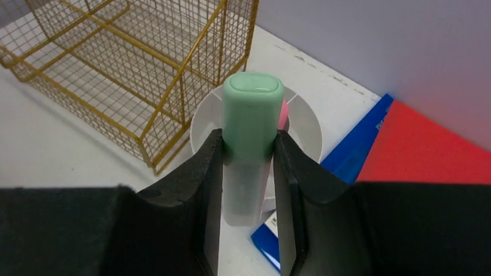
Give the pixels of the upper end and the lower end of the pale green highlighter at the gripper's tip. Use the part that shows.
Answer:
x=252, y=72 and x=242, y=225
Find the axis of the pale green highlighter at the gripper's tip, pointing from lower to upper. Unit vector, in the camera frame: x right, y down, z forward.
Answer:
(0.04, -0.68, -0.73)
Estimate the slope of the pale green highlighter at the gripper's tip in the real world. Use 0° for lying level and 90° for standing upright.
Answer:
72°
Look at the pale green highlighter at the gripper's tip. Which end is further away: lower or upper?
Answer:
the lower end
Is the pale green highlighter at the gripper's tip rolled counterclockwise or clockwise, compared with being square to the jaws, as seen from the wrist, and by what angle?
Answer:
3° clockwise
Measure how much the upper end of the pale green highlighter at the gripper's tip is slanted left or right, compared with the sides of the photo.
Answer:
4° right
